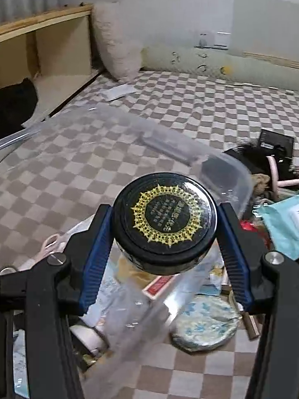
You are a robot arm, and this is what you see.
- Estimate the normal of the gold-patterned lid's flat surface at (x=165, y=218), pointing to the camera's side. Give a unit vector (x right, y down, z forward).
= x=-0.01, y=-0.54, z=-0.84
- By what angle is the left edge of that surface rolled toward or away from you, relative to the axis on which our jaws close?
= toward by 1°
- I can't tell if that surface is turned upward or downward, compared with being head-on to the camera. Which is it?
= up
